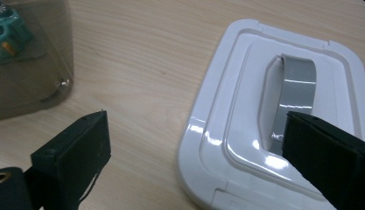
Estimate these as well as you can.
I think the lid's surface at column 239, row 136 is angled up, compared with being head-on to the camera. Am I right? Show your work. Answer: Normal (right, down, forward): [0.10, -0.47, -0.88]
Result: Yes
